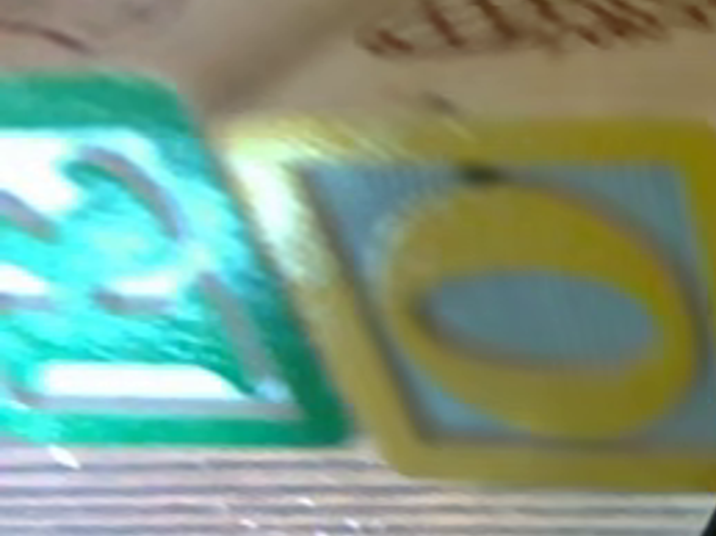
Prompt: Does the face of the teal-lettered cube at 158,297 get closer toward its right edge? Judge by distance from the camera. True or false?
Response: True.

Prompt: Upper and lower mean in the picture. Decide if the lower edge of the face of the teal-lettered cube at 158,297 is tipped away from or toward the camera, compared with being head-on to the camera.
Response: Away from the camera.

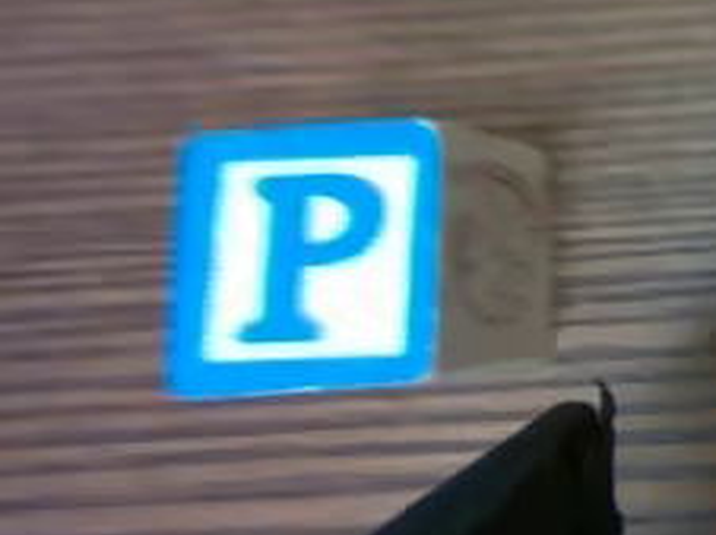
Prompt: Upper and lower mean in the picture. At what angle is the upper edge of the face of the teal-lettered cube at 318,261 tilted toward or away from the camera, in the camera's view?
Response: 5° away from the camera.

